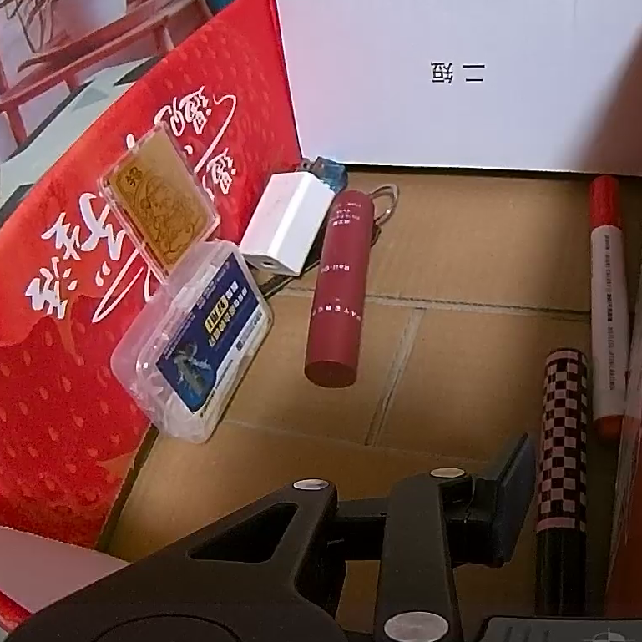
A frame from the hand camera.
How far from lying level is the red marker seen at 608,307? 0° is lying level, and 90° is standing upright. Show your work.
Ends: upper 603,175; lower 613,438
Axis, lower to upper (right, down, forward): x=0.27, y=-0.75, z=0.60
Up: x=-0.32, y=-0.65, z=-0.69
Result: 1 degree
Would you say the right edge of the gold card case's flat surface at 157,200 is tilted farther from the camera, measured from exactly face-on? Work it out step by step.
Normal (right, down, forward): x=0.84, y=0.02, z=-0.55
Result: yes
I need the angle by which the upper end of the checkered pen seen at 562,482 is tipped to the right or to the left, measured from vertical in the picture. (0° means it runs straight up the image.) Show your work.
Ends: upper 566,348; lower 560,615
Result: to the right by 1 degree
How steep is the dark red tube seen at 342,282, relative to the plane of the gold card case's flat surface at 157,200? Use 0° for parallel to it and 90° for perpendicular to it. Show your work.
Ends: upper 364,178; lower 326,388
Axis, lower to upper (right, down, forward): x=0.15, y=-0.79, z=0.59
Other normal: x=0.84, y=0.02, z=-0.55
Result: 12 degrees
